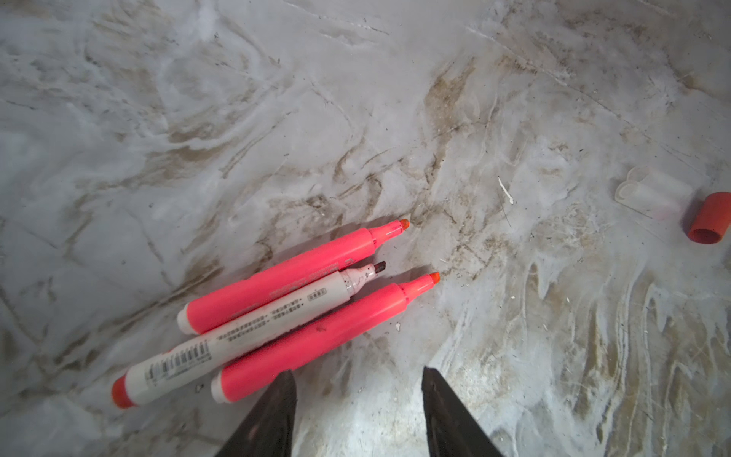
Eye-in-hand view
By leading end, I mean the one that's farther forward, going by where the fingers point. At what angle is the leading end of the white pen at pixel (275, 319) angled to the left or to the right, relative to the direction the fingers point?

67° right

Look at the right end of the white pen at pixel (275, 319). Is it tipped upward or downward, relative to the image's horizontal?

Up

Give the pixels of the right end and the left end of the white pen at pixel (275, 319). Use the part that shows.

(385, 265) and (114, 400)

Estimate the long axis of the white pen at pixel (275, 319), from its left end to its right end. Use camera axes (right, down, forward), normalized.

x=0.89, y=-0.37, z=0.28

